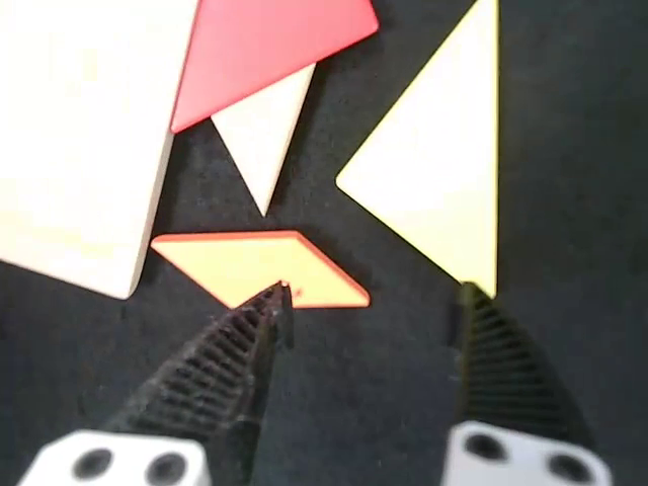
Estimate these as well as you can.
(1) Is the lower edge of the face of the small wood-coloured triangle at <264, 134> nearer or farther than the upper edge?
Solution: farther
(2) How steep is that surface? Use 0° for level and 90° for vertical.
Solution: 3 degrees
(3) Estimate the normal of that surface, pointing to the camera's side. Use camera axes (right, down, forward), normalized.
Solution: [-0.05, 0.36, -0.93]
